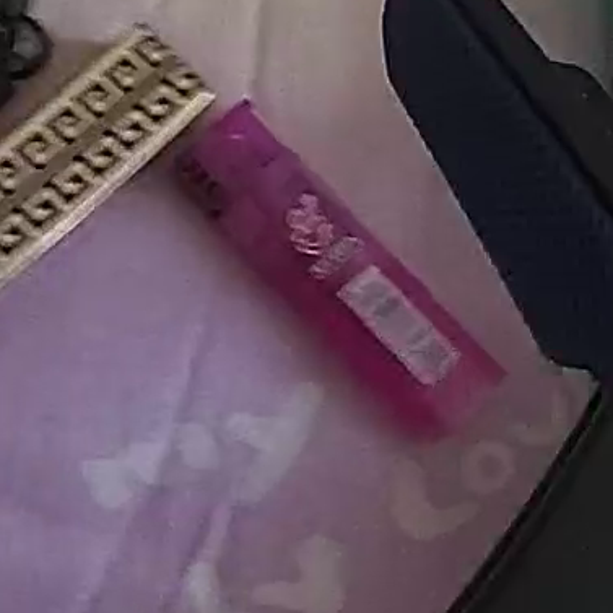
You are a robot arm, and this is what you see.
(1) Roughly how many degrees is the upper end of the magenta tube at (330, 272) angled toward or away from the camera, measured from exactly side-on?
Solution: 7 deg toward
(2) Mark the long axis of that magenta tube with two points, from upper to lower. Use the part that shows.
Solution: (196, 126) and (464, 412)
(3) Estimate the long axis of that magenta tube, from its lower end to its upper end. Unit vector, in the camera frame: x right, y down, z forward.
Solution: x=-0.66, y=-0.74, z=-0.13
